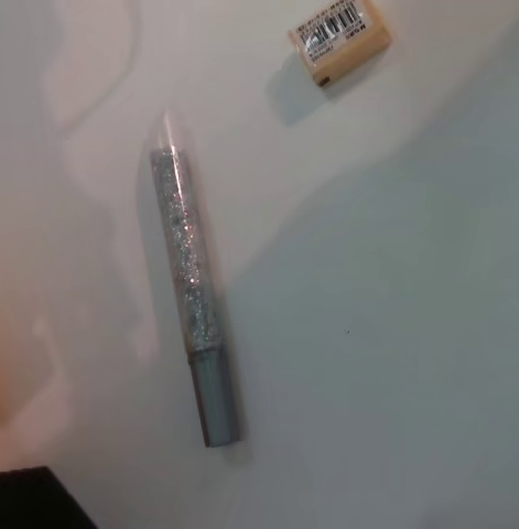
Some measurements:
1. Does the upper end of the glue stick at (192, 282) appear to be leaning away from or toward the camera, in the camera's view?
away
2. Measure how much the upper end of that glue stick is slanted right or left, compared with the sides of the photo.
left by 11 degrees
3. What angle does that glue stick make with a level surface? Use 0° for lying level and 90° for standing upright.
0 degrees
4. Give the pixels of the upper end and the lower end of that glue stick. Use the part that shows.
(160, 116) and (223, 445)
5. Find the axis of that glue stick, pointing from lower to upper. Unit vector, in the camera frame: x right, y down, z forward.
x=-0.20, y=-0.94, z=0.29
